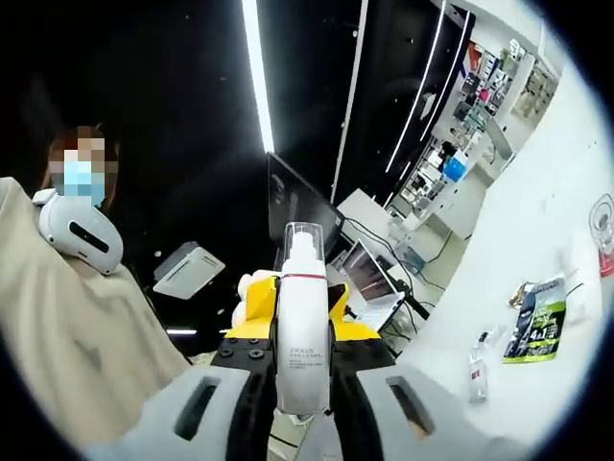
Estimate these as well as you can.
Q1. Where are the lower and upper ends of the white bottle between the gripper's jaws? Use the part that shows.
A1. column 301, row 414 and column 304, row 223

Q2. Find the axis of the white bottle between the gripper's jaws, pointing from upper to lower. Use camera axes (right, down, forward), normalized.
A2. (0.00, 0.83, -0.56)

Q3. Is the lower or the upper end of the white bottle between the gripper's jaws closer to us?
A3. Lower

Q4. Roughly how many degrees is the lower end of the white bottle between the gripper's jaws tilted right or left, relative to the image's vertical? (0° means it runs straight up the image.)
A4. Left by 1 degree

